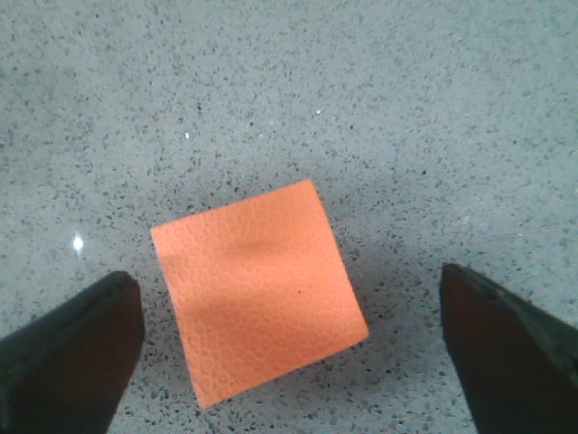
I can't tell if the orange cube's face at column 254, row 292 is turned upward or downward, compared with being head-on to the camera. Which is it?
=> upward
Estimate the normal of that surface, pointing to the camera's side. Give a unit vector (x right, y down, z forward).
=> x=0.11, y=-0.32, z=-0.94
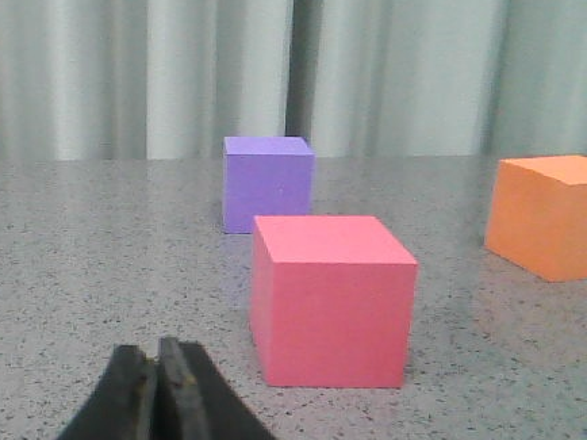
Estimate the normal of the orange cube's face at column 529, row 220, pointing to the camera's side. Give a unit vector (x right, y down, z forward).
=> x=-0.91, y=0.08, z=-0.40
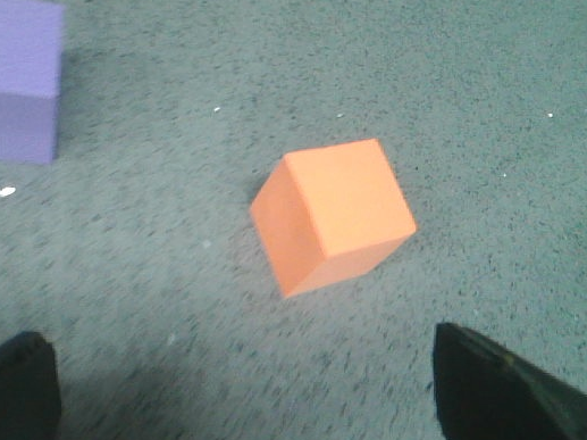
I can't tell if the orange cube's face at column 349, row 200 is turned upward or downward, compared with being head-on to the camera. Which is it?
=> upward
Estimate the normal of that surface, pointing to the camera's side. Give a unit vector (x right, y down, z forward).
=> x=0.38, y=-0.45, z=-0.81
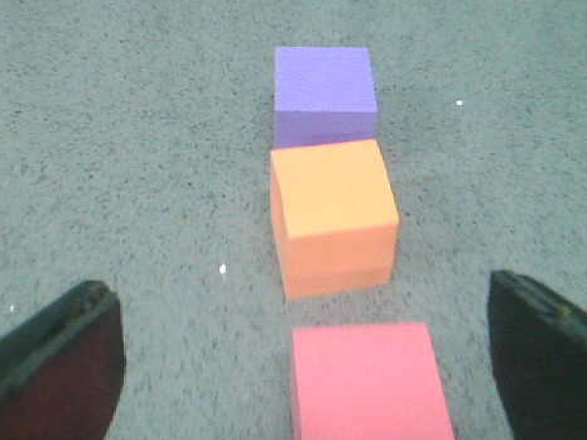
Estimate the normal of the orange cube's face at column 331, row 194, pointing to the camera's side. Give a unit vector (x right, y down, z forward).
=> x=0.01, y=-0.59, z=-0.81
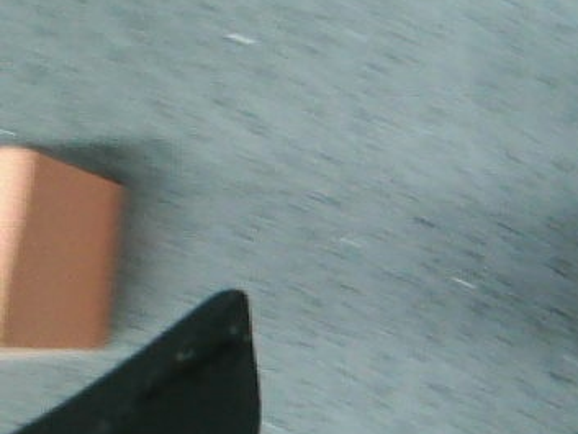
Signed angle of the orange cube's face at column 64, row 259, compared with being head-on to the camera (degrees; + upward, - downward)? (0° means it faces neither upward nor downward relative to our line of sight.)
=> -3
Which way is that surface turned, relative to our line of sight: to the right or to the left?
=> to the right
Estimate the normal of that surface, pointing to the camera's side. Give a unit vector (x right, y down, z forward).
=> x=0.97, y=0.00, z=-0.26
